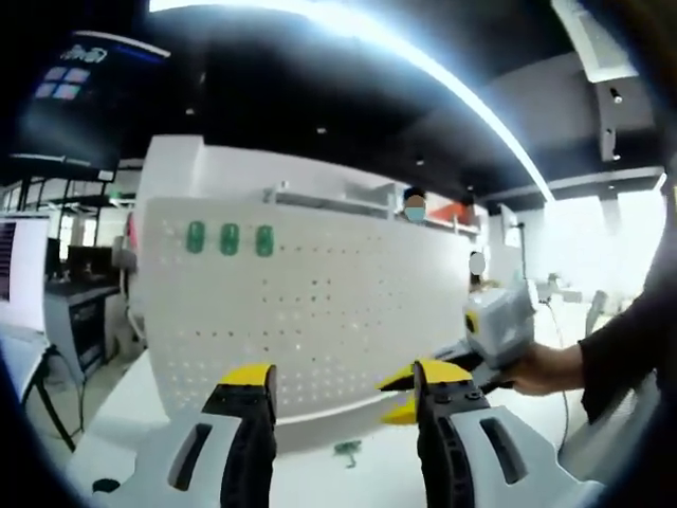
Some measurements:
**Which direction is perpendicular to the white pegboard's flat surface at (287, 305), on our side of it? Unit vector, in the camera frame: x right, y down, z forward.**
(0.45, -0.03, -0.89)

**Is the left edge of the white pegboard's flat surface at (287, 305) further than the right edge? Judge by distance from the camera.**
no

